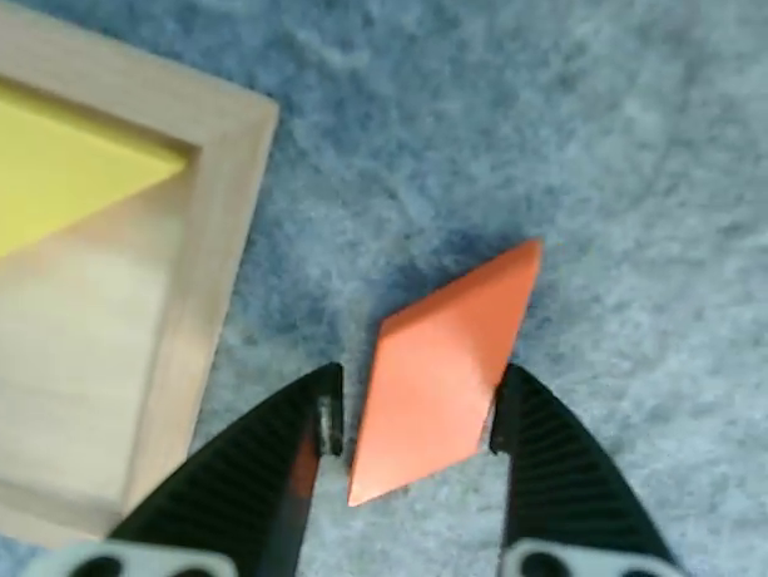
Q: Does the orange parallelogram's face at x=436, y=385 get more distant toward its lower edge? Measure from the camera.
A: Yes
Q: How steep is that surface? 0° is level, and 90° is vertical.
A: 3 degrees
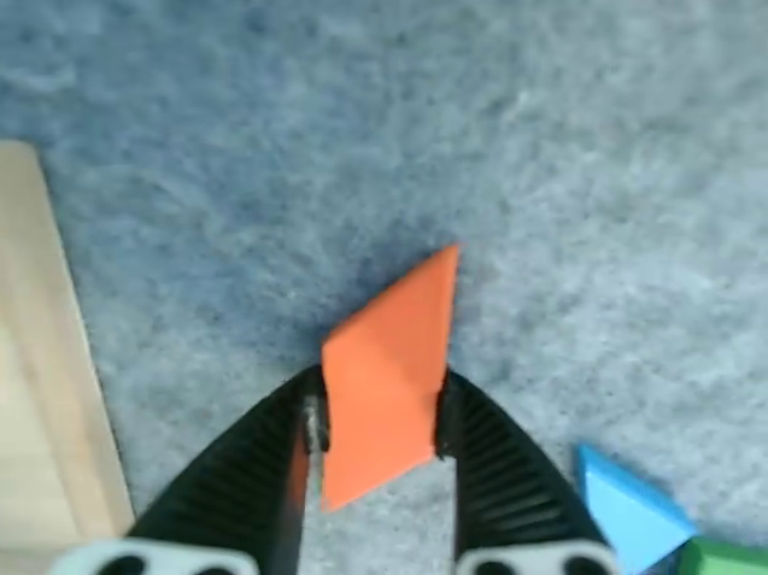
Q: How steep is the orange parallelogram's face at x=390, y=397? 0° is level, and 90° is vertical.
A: 5 degrees
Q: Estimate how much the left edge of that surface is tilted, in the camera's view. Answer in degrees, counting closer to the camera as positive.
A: 0
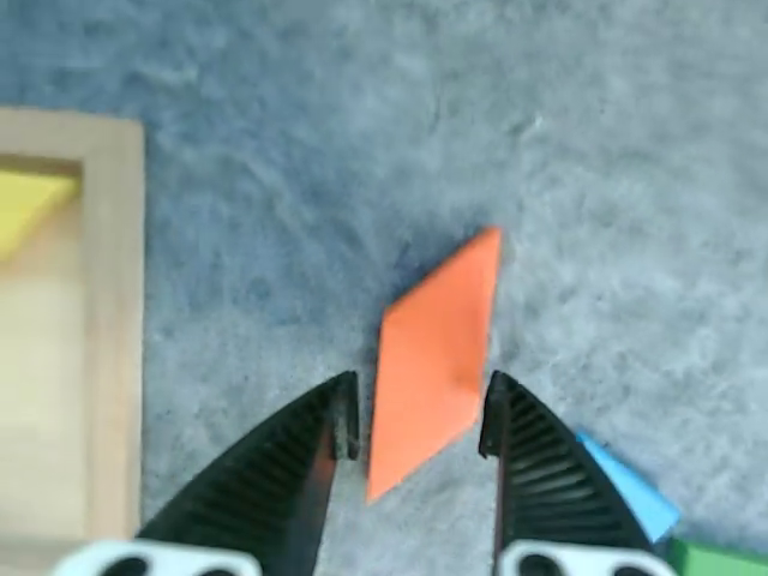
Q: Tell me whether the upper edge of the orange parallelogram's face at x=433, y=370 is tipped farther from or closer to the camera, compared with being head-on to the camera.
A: Closer to the camera
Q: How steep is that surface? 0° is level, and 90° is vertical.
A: 3 degrees
